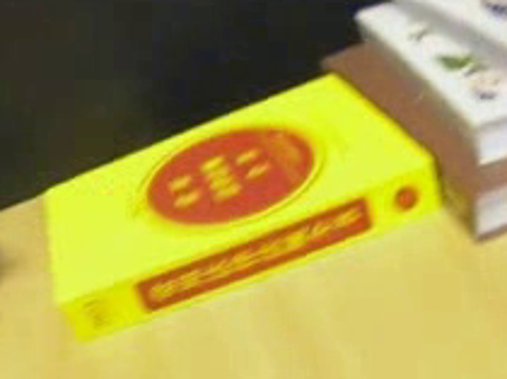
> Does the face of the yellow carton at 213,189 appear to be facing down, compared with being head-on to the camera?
Nope
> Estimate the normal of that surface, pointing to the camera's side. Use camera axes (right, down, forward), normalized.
(-0.28, -0.82, -0.50)
